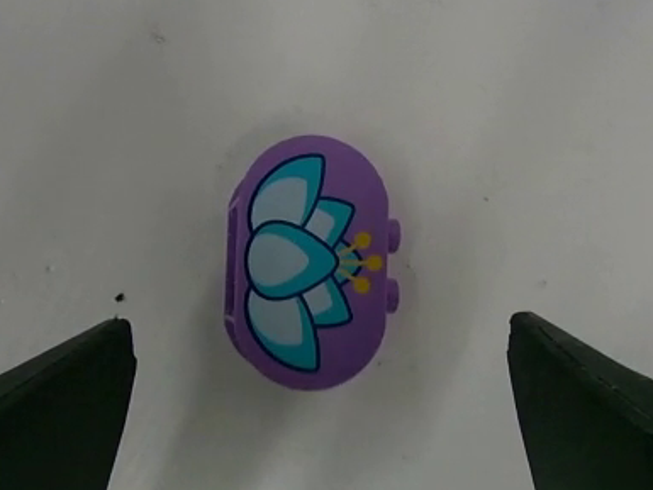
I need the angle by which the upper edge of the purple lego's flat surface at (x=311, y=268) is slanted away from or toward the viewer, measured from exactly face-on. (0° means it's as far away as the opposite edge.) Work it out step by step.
Normal (right, down, forward): x=0.23, y=-0.07, z=-0.97
Result: away by 2 deg
